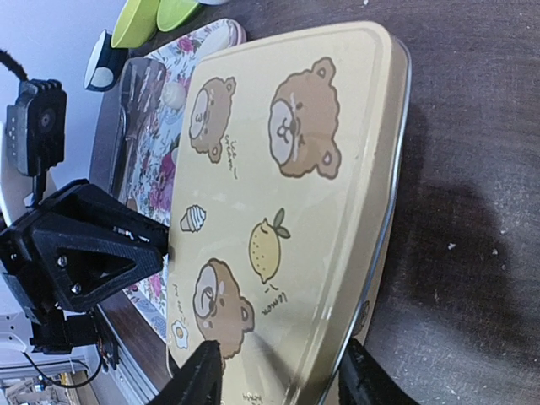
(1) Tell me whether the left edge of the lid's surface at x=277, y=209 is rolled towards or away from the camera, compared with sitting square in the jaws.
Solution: Away from the camera
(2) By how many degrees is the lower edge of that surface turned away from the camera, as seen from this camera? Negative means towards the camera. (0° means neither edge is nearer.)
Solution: -2
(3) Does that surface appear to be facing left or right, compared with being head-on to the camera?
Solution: Left
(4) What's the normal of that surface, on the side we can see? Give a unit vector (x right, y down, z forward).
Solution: (-0.72, -0.04, -0.69)
